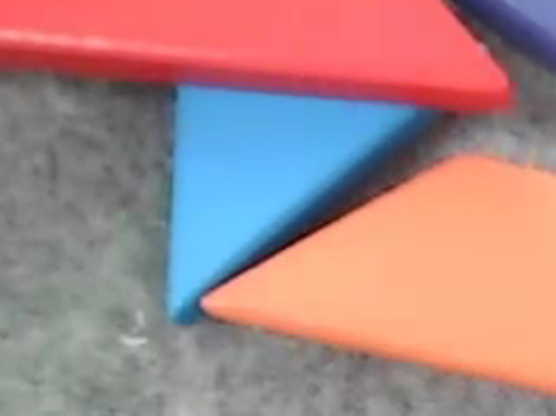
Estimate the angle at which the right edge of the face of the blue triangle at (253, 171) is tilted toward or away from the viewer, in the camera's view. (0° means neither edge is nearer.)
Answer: Toward by 9°.
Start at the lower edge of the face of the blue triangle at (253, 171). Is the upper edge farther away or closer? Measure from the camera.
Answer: Farther away.
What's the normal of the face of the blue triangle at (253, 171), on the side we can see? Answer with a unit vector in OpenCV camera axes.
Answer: [-0.14, -0.20, -0.97]
